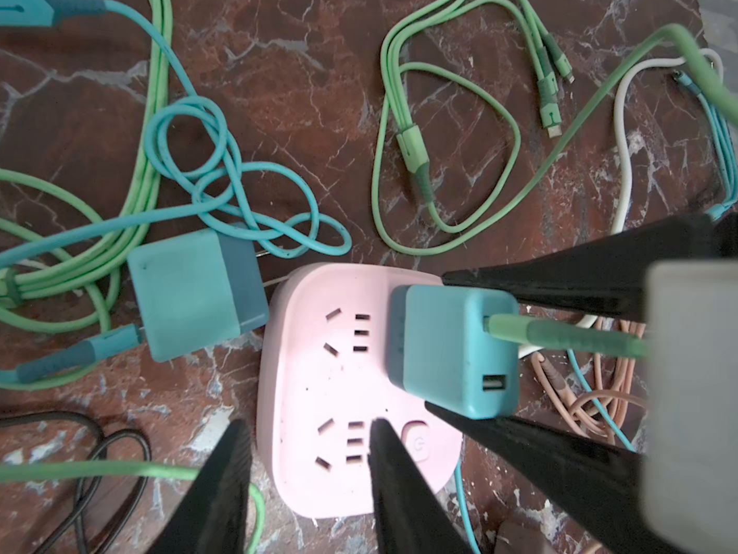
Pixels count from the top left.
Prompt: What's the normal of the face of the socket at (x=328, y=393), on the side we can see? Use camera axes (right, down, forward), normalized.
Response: [0.51, 0.01, -0.86]

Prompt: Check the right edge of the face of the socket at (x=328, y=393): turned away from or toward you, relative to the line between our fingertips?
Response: away

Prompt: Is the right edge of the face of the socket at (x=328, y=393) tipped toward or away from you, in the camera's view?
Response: away

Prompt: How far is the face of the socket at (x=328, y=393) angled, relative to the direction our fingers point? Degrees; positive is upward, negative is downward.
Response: 31

